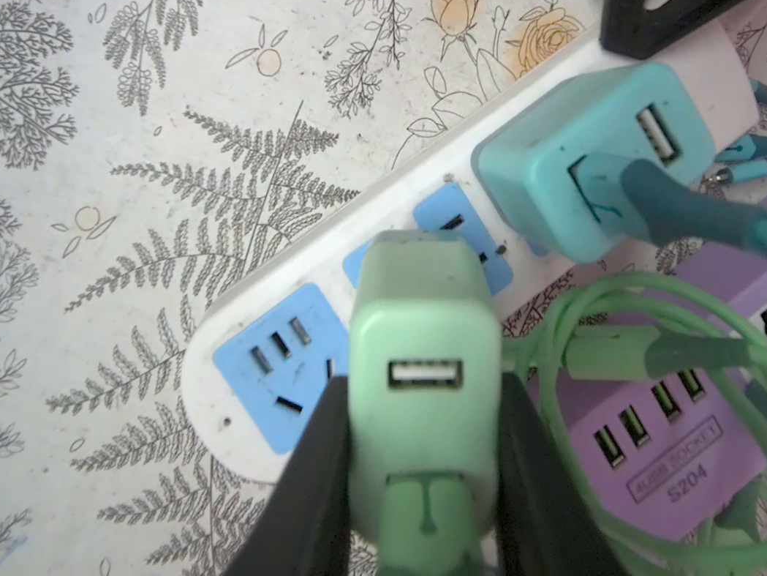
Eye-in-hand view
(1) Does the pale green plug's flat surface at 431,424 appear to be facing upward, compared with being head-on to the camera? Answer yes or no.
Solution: No.
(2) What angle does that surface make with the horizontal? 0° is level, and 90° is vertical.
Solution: 3 degrees.
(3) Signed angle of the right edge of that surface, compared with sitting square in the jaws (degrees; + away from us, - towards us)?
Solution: 4
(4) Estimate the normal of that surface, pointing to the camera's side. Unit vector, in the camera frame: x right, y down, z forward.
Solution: [0.00, 0.29, -0.96]
